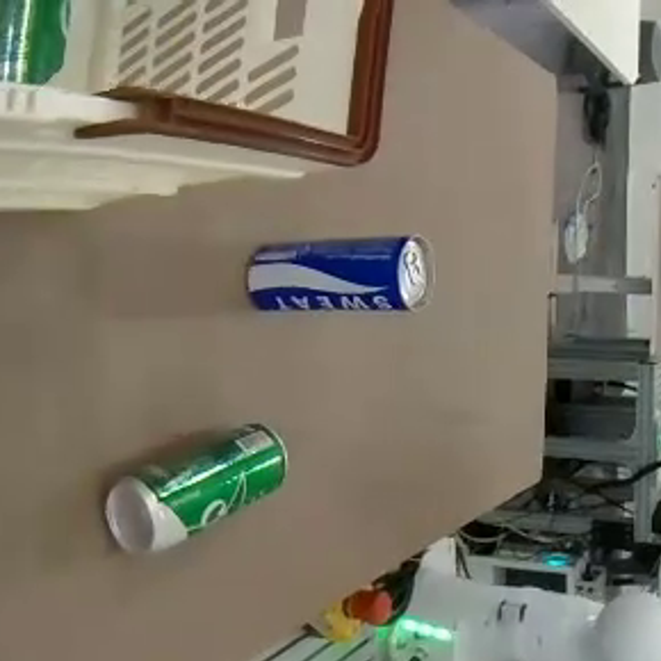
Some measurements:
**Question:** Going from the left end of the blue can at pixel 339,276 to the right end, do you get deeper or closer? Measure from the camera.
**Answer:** Closer

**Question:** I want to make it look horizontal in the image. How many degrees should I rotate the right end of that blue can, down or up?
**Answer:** Turn it 3 degrees down

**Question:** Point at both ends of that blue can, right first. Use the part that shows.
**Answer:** 431,273 and 247,282

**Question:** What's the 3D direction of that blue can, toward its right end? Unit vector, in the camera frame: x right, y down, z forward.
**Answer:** (0.82, 0.00, -0.57)

